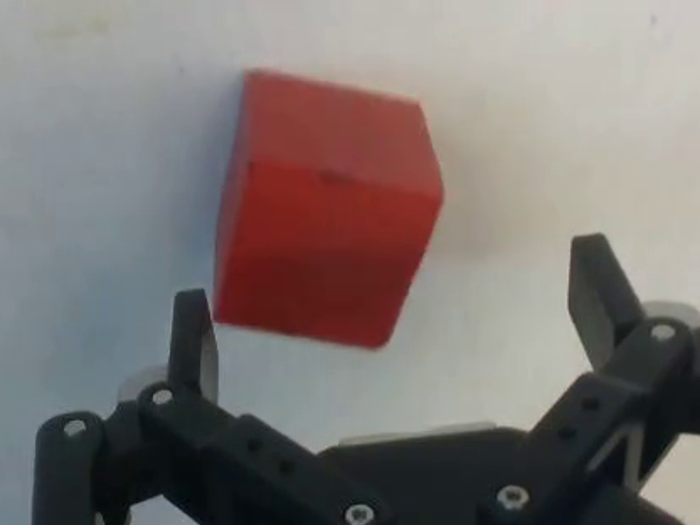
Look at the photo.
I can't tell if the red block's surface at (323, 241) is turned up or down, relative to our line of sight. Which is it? Down.
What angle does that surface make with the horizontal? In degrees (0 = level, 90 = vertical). 1°.
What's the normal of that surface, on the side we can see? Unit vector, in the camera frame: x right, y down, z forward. (0.08, 0.56, -0.82)
